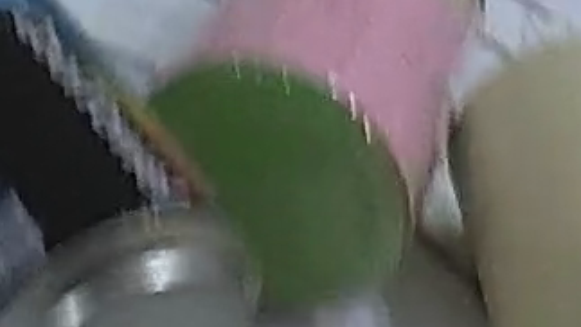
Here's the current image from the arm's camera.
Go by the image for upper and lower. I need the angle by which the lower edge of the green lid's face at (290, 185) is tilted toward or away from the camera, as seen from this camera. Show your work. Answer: Normal (right, down, forward): [-0.22, 0.49, -0.84]
Result: 31° away from the camera.
